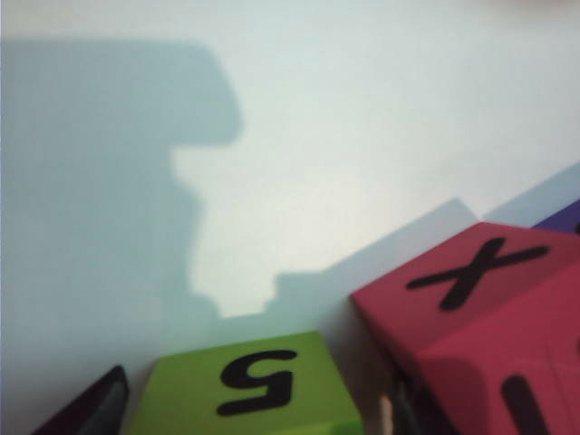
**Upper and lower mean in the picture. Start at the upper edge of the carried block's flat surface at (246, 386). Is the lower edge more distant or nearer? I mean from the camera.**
Nearer.

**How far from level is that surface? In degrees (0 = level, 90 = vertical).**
89°.

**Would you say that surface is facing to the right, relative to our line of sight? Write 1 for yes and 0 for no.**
0

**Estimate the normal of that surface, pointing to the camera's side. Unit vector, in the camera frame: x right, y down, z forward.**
[-0.10, -0.99, -0.07]

